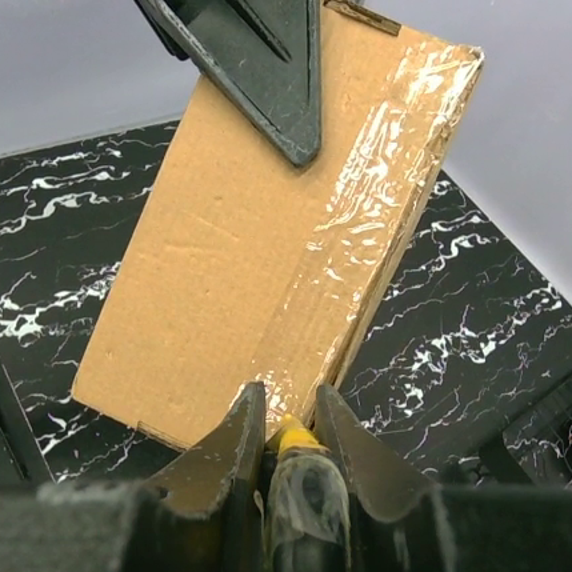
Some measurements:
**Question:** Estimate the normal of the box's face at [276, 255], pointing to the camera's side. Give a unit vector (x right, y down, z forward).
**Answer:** [-0.12, -0.01, -0.99]

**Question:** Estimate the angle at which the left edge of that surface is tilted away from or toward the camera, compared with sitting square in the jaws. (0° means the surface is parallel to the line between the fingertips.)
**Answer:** away from the camera by 6°

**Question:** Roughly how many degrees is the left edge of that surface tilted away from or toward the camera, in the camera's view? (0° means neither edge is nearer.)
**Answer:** away from the camera by 8°

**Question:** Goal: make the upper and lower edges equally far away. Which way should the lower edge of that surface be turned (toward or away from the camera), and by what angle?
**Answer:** turn it away from the camera by 4°

